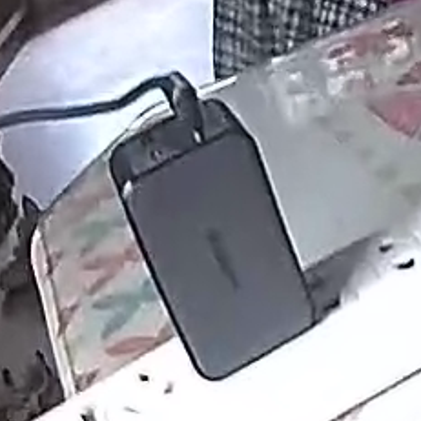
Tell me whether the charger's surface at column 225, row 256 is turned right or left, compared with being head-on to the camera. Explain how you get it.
Normal (right, down, forward): x=0.16, y=0.33, z=-0.93
Result: Right
